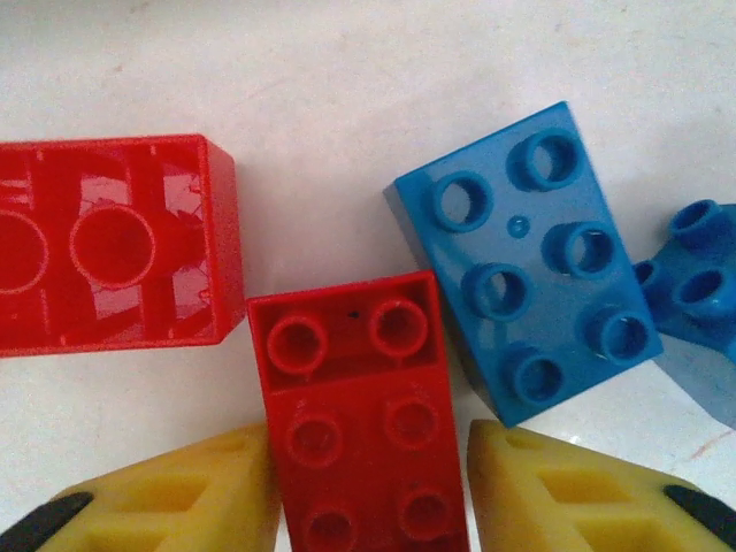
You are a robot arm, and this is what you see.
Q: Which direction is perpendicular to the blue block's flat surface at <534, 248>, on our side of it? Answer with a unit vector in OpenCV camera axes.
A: [0.05, 0.10, -0.99]
